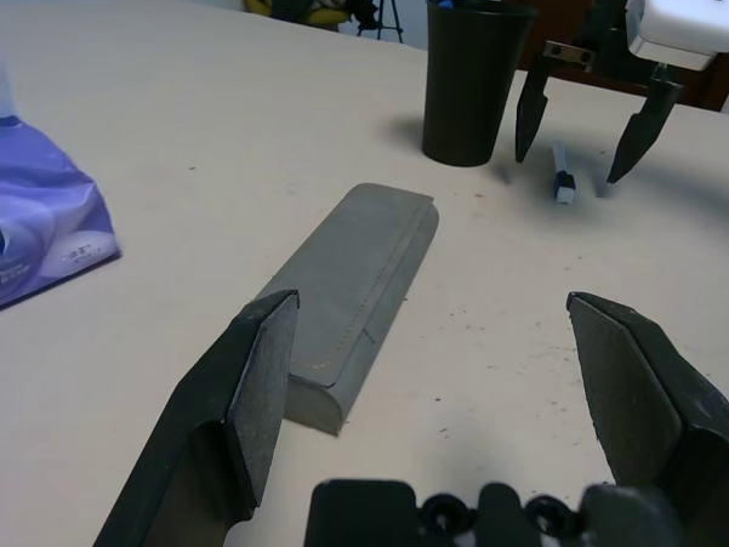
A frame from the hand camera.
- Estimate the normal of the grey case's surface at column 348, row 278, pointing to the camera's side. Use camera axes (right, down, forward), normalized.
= (0.02, -0.79, -0.61)
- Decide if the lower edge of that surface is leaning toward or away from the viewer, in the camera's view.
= Toward.
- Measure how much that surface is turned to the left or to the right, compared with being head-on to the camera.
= 0 degrees.
